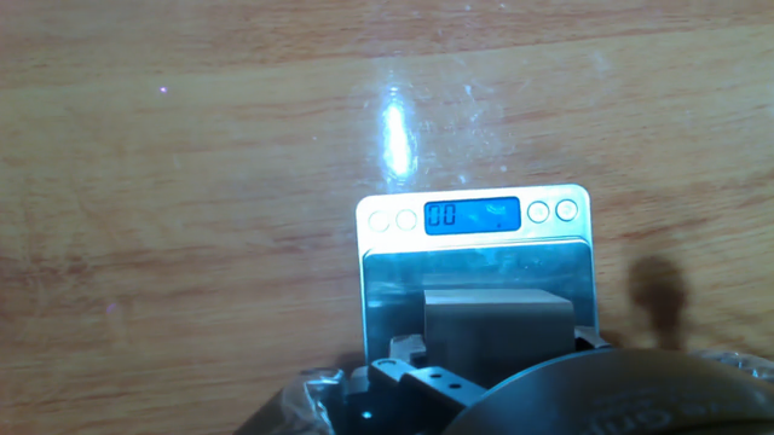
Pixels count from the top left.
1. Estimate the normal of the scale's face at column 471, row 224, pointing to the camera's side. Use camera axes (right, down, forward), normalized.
(-0.04, -0.11, -0.99)
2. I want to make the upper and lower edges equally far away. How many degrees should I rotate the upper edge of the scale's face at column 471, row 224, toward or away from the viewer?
Turn it 6° toward the viewer.
